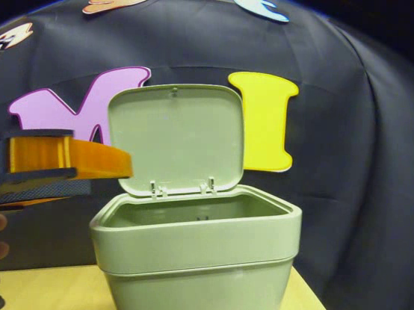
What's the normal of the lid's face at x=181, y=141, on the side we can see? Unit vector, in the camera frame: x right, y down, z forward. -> (0.16, 0.07, -0.98)
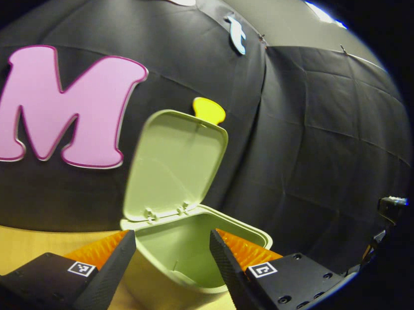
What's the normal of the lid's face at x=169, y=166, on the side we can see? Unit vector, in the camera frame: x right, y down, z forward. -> (0.76, 0.31, -0.58)
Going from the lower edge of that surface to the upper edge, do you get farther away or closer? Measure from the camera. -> Closer
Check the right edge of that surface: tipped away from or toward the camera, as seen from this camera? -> Away from the camera
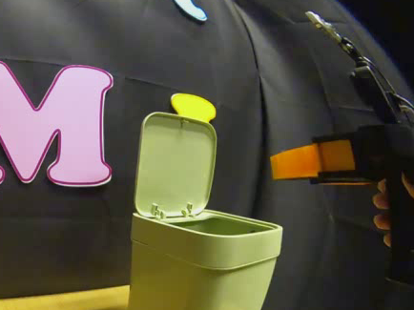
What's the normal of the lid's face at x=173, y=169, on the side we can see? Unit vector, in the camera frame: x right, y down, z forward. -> (0.77, 0.08, -0.64)
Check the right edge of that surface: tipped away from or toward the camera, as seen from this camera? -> Away from the camera
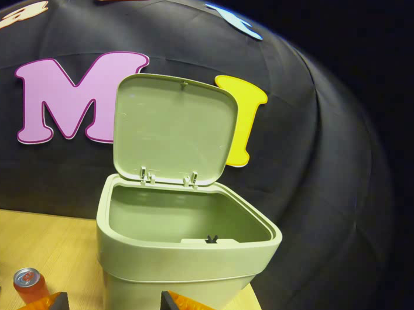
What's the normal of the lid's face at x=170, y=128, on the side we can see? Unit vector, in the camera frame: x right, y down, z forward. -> (0.36, 0.25, -0.90)
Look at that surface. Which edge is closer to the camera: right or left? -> The left edge
